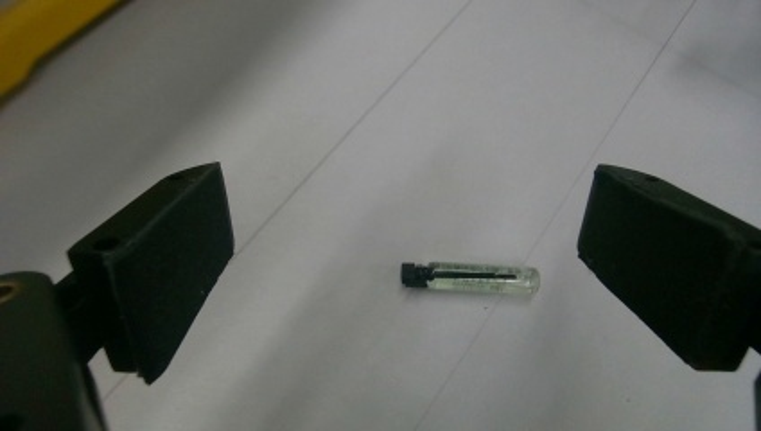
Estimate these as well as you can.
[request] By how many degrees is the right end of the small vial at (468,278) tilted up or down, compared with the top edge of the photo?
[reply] 3 deg down
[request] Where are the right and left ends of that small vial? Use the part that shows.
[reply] (539,281) and (402,274)
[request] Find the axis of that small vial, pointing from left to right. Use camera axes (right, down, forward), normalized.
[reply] [1.00, 0.05, 0.00]
